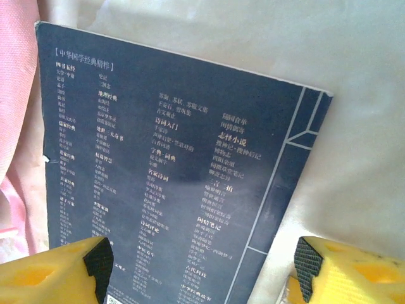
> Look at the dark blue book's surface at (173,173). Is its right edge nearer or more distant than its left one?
nearer
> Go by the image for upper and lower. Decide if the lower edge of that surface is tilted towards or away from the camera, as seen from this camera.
away
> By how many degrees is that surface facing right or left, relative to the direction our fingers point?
left by 24°
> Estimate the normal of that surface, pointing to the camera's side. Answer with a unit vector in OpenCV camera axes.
[-0.40, 0.27, -0.88]
